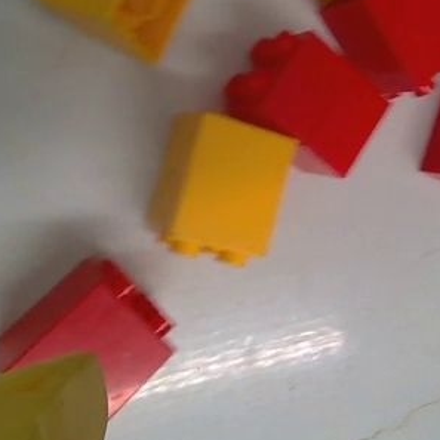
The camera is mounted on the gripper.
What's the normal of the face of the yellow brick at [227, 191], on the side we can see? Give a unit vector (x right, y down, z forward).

[0.32, 0.15, -0.93]

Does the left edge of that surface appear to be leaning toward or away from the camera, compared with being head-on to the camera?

toward

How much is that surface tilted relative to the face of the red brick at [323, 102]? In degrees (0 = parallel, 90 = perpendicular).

1°

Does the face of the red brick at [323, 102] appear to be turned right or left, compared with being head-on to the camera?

right

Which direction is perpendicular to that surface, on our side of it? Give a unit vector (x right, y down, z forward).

[0.32, 0.13, -0.94]

